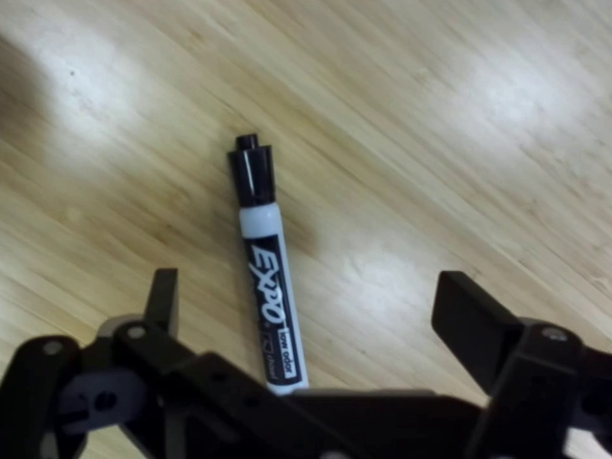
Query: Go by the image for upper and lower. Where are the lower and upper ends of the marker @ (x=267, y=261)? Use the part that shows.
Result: (x=289, y=393) and (x=246, y=135)
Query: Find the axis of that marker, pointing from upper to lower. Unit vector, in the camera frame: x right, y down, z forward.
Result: [0.15, 0.98, 0.14]
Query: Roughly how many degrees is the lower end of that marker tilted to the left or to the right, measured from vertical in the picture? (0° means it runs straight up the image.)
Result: to the right by 9 deg
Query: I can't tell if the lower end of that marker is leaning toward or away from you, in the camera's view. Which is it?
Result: away from me
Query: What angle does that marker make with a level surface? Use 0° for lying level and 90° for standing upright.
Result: 5 deg
